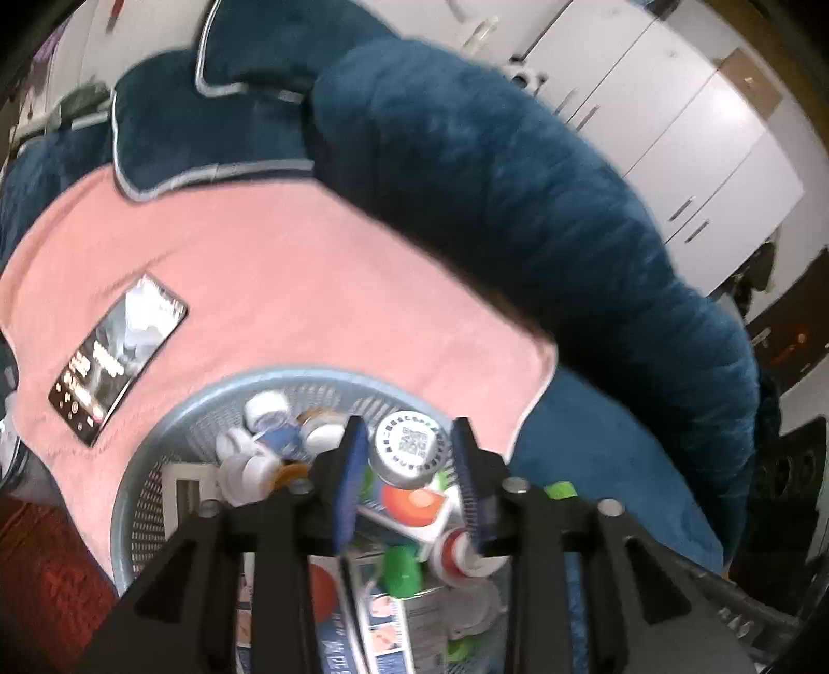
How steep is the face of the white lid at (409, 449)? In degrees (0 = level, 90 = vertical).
16°
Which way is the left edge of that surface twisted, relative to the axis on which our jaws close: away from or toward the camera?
toward the camera
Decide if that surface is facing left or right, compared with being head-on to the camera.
right
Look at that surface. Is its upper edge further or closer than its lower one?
further
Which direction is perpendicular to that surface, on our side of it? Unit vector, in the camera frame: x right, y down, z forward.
(0.22, -0.66, -0.71)
